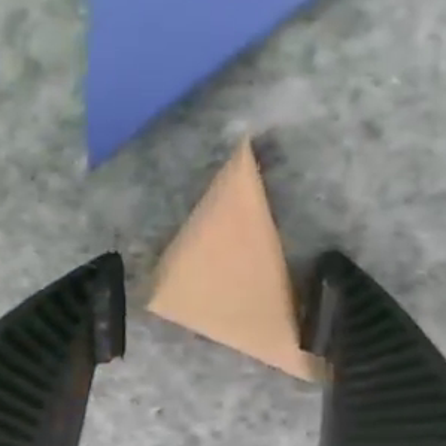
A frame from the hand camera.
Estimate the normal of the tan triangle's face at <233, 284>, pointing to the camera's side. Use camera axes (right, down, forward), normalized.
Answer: x=-0.01, y=0.45, z=-0.89
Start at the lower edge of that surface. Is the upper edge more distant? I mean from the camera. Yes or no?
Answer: no
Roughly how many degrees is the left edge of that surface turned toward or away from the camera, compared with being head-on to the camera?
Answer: 0 degrees
